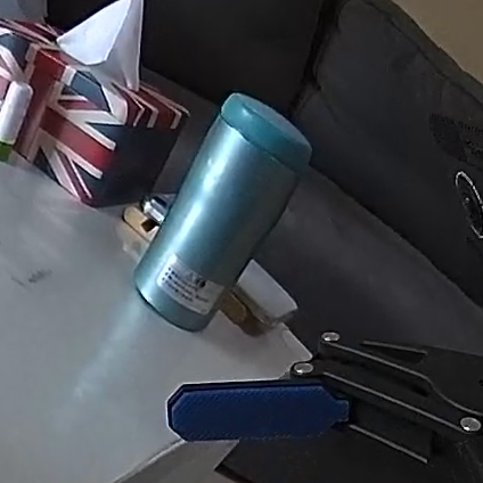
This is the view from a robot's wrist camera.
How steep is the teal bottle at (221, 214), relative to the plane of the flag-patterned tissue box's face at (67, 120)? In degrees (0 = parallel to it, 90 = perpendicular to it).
1°

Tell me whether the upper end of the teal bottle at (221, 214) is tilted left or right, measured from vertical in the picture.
right

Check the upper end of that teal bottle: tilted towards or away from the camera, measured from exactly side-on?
towards the camera

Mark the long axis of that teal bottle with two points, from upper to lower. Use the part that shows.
(275, 110) and (160, 315)

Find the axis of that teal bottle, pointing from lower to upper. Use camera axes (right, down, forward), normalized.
x=0.54, y=-0.79, z=-0.29

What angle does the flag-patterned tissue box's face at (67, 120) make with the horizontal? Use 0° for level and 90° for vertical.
89°

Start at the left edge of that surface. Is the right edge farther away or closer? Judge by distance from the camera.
closer

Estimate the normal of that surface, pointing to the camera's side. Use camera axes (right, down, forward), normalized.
x=-0.34, y=0.12, z=-0.93

